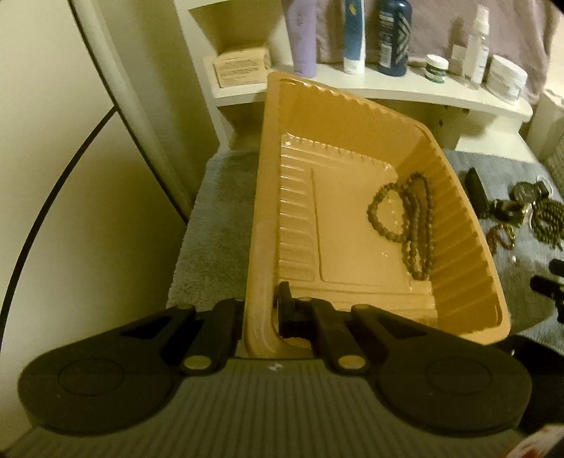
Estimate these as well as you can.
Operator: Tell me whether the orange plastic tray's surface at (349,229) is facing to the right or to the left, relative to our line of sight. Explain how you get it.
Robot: Normal (right, down, forward): [0.26, -0.51, -0.82]
Result: to the right
